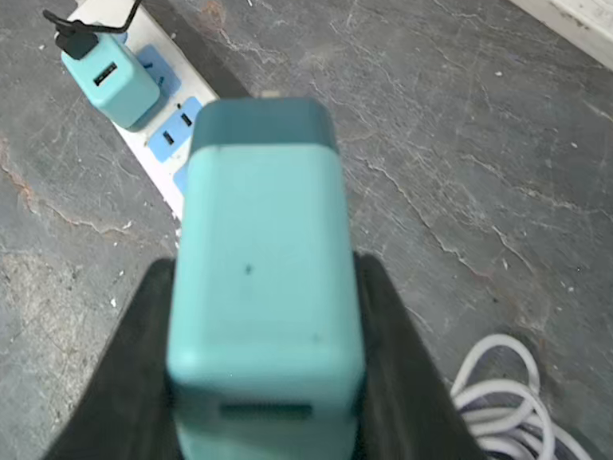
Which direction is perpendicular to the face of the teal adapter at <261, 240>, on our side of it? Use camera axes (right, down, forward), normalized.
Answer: [0.02, -0.49, -0.87]
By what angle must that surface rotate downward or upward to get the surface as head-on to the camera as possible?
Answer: turn it 28 degrees down
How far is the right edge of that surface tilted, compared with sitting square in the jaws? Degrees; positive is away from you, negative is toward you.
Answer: -3
